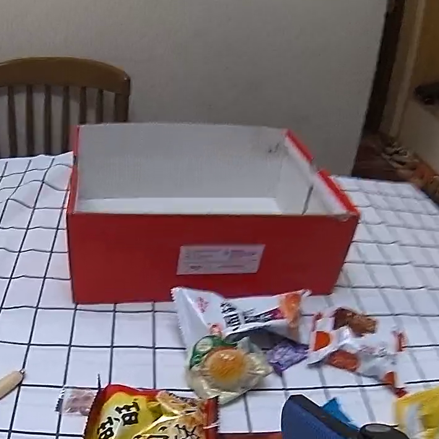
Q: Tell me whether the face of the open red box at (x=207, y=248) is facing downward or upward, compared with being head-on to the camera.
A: Downward
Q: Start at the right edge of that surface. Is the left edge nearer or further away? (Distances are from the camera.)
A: Nearer
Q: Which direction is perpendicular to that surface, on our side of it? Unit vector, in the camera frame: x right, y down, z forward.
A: (0.20, 0.59, -0.78)
